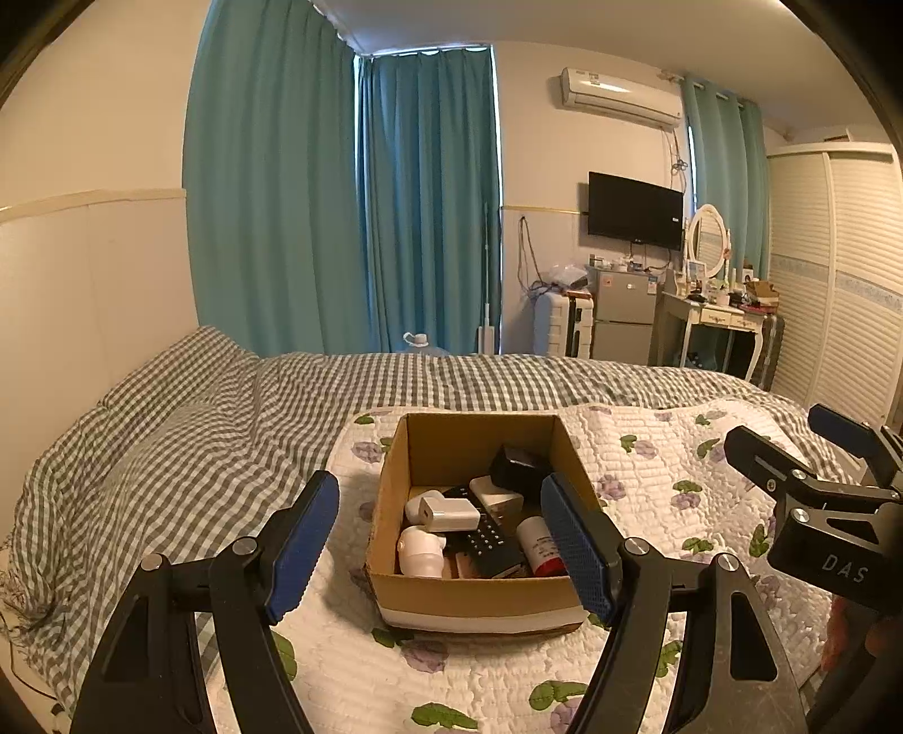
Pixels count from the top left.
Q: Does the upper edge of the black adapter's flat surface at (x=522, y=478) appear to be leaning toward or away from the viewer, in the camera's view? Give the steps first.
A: Normal (right, down, forward): [-0.02, 0.22, -0.97]
Result: Toward.
